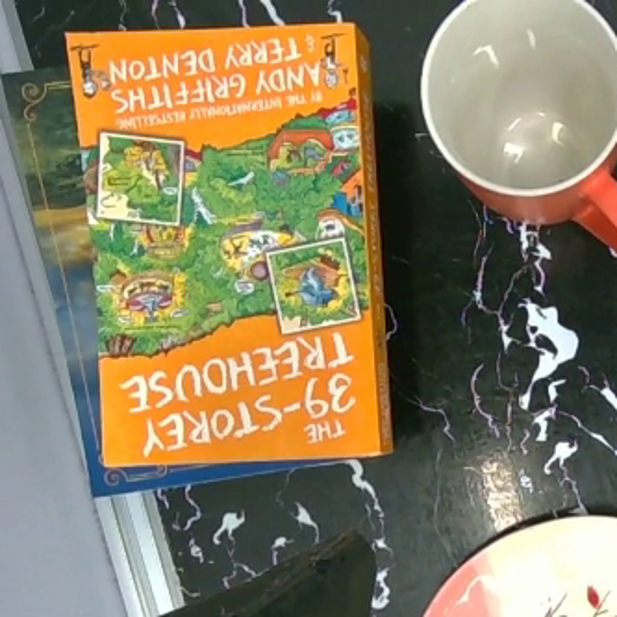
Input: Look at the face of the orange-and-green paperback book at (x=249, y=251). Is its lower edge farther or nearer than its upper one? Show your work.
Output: Normal (right, down, forward): (-0.37, -0.10, -0.92)
Result: Nearer
